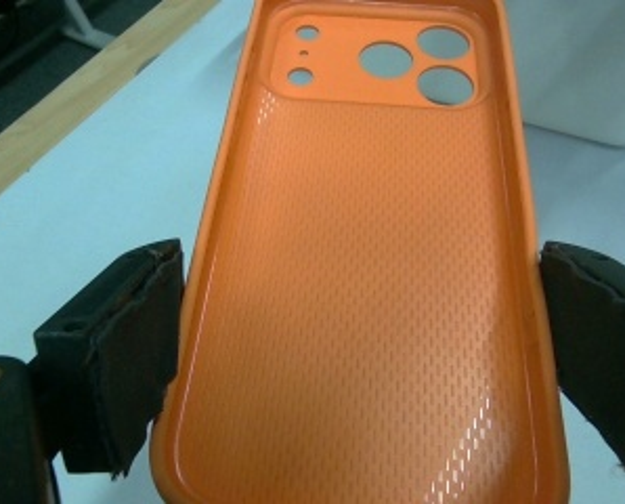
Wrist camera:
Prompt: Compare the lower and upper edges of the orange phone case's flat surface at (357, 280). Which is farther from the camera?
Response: upper

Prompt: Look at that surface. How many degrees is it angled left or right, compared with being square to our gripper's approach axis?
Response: 2 degrees left

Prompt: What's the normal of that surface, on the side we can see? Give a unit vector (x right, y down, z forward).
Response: x=-0.04, y=-0.44, z=-0.90

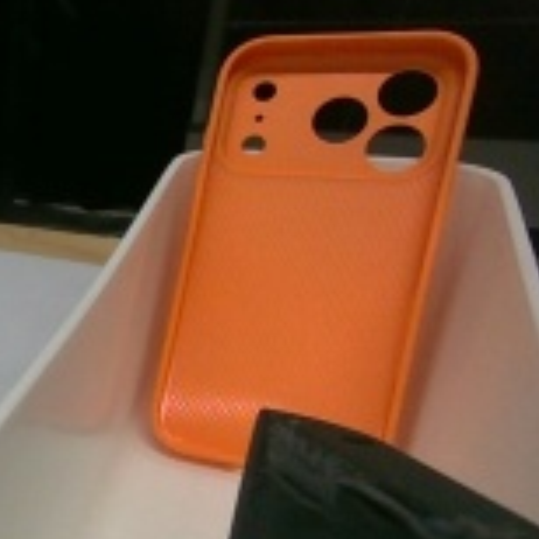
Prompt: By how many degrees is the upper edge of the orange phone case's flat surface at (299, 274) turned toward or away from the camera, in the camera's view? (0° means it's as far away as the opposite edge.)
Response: 13 degrees away

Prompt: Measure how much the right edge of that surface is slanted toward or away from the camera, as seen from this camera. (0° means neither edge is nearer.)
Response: 6 degrees away

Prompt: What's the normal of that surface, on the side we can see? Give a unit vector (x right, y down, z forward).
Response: x=0.07, y=-0.23, z=-0.97

